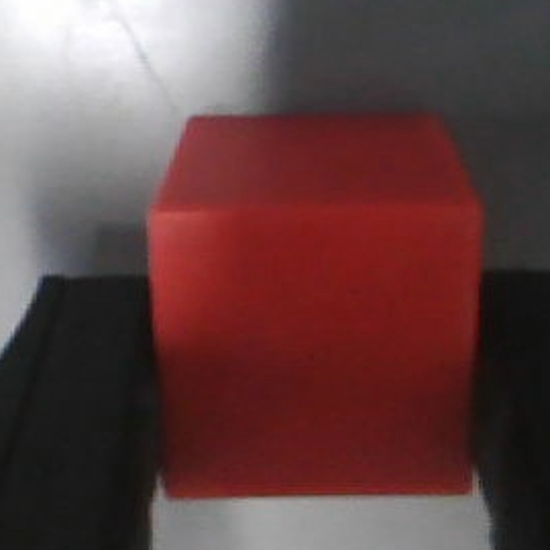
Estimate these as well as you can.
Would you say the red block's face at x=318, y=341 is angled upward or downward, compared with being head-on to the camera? Down.
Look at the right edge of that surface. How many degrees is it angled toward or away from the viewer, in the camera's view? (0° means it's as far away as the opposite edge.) Away by 2 deg.
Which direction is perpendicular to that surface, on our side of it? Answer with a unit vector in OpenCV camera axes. (-0.01, 0.40, -0.92)
